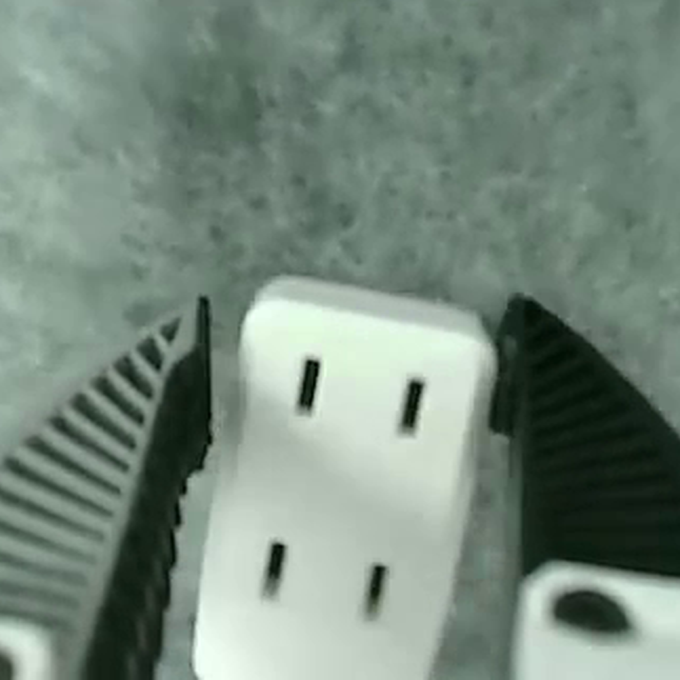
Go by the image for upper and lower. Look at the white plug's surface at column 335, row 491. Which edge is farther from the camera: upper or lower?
Lower.

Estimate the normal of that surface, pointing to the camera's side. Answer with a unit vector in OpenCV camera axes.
x=-0.01, y=0.34, z=-0.94

